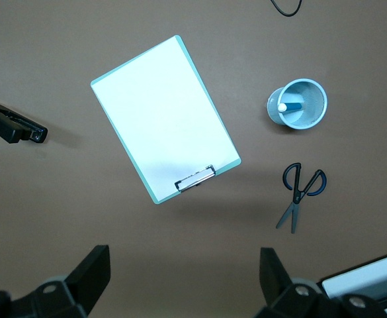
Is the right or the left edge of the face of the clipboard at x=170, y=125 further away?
Left
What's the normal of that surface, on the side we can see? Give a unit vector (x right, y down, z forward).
(-0.07, 0.13, -0.99)
